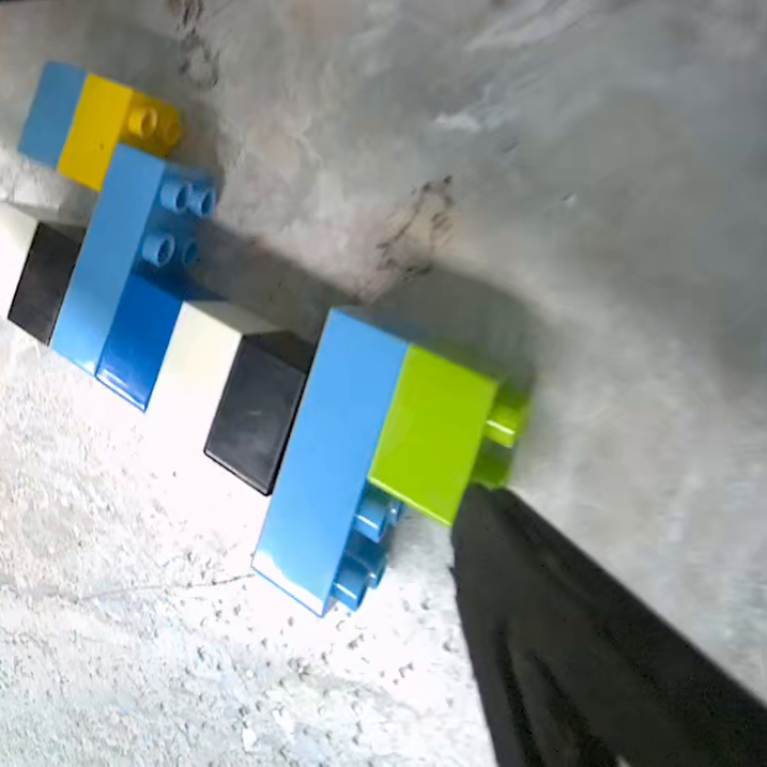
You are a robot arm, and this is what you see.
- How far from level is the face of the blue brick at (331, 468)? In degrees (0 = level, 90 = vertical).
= 1°
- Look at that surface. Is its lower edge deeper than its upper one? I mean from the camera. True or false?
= true
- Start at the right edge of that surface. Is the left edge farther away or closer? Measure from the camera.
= farther away
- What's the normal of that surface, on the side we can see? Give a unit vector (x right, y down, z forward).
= [-0.23, 0.15, -0.96]
